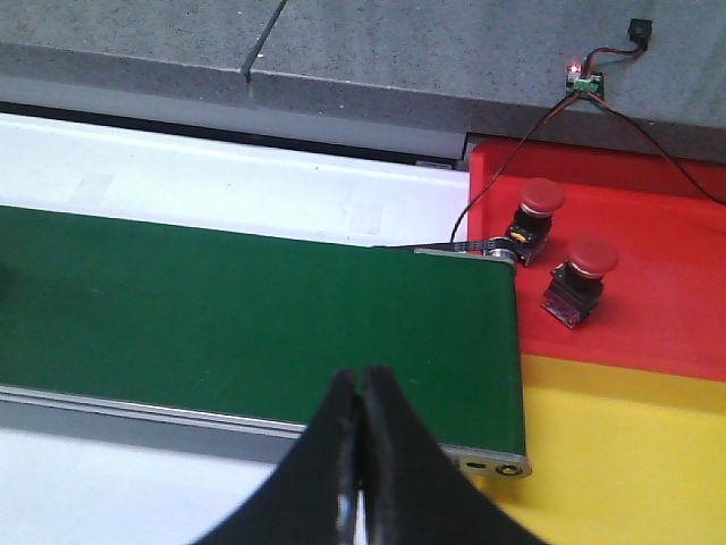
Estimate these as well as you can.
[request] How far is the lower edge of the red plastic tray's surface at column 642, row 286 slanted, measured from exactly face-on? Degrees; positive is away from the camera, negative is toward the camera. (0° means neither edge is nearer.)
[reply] -41
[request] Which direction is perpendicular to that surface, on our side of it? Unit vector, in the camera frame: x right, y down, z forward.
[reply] x=0.03, y=-0.63, z=-0.78
